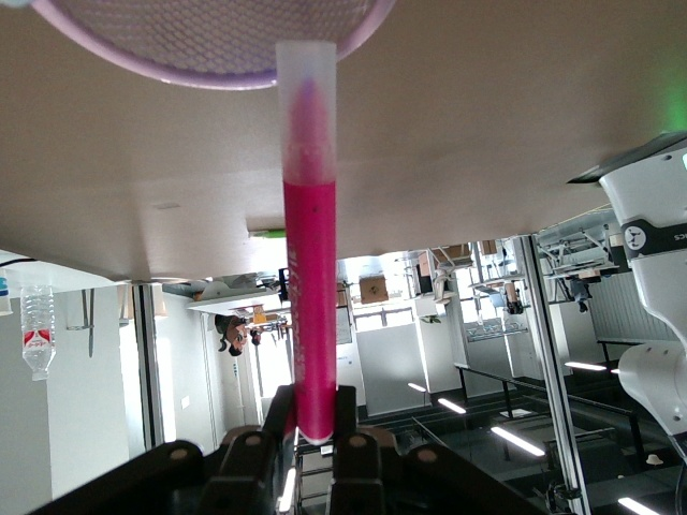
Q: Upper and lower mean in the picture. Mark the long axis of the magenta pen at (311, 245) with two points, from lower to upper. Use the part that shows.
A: (316, 443) and (306, 41)
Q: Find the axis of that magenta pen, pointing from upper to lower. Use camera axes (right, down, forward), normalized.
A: (-0.01, 0.92, 0.38)
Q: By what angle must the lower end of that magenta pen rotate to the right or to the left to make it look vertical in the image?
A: Turn it left by 1°.
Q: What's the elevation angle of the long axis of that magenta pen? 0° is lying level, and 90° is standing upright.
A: 58°.
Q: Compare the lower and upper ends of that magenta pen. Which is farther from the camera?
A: Lower.
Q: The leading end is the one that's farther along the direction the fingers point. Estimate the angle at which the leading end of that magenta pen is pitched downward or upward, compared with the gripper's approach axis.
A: Down by 74°.
